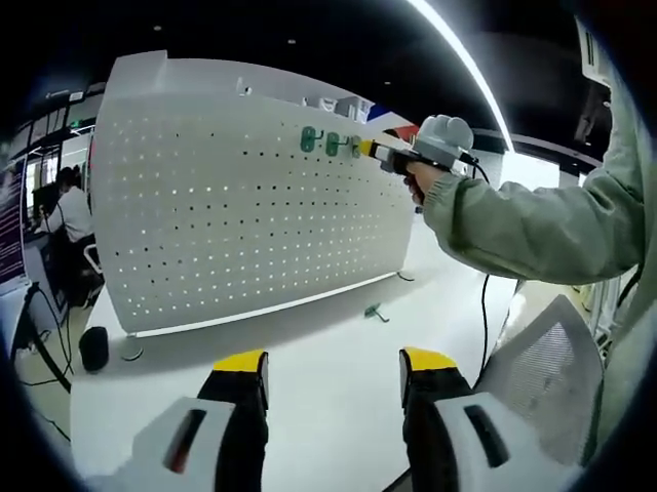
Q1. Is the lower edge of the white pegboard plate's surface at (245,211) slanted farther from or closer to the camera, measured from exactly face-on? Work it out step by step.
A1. Normal (right, down, forward): [0.59, 0.32, -0.74]
Result: farther from the camera

